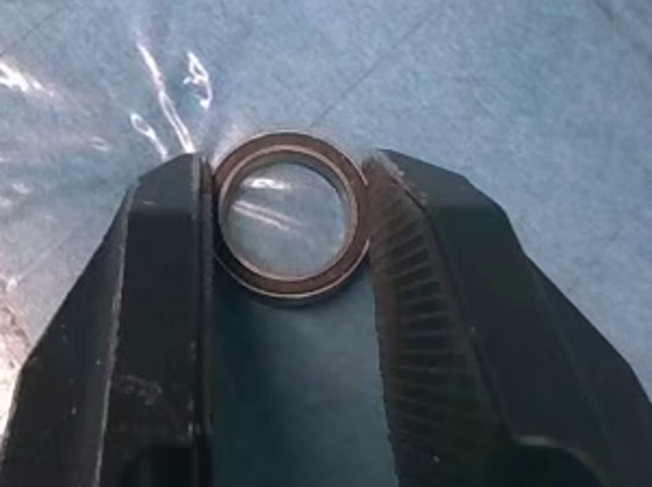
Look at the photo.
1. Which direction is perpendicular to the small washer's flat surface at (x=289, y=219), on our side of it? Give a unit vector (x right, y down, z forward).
x=0.25, y=-0.19, z=-0.95
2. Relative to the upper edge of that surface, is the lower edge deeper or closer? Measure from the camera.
Closer
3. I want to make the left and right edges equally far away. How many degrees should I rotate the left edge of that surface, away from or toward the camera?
Turn it 13° away from the camera
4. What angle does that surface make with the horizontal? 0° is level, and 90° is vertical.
2°
